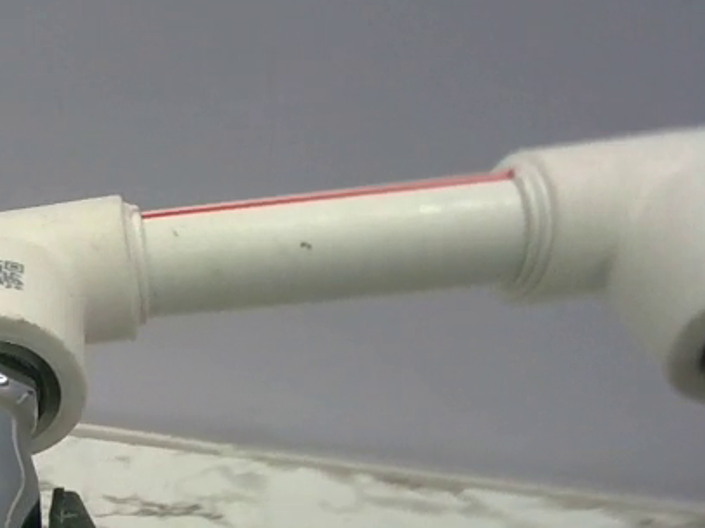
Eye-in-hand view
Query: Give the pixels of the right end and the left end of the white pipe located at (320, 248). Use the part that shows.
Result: (526, 219) and (145, 272)
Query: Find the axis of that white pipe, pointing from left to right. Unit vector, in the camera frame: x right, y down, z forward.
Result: (0.95, -0.10, 0.30)
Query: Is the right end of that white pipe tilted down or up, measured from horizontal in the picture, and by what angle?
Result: 8 deg up
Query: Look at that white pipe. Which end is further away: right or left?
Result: right
